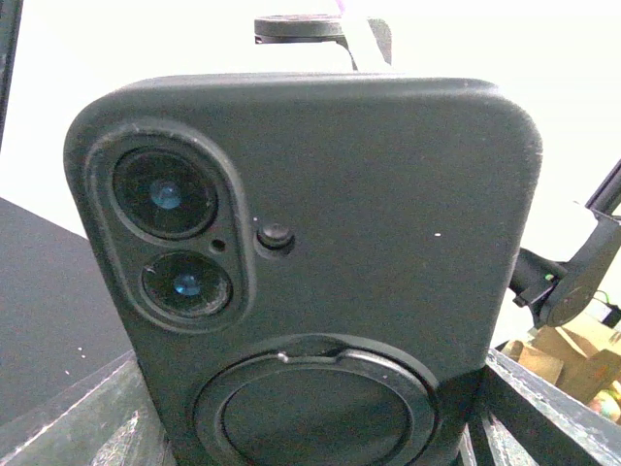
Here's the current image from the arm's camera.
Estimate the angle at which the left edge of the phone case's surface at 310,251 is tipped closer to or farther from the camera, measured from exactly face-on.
Closer by 2 degrees.
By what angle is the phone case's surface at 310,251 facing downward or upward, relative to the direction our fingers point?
Down by 1 degree.
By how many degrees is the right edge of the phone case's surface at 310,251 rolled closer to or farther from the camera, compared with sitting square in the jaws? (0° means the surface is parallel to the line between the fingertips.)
Farther by 3 degrees.
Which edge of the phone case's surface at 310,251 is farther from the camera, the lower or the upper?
Lower.
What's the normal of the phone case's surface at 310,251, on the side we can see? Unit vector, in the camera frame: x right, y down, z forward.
(0.03, 0.45, -0.89)
